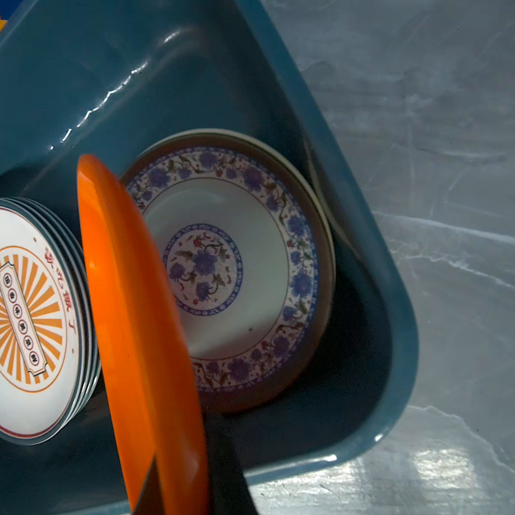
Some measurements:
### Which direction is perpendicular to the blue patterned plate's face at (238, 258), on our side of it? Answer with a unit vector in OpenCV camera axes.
(-0.22, 0.09, -0.97)

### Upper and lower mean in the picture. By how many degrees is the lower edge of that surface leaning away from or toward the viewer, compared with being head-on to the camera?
Away by 6°

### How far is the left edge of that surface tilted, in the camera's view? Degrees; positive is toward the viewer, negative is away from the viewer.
-16

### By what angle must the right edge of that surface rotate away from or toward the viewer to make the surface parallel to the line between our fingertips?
Turn it away from the viewer by 25°

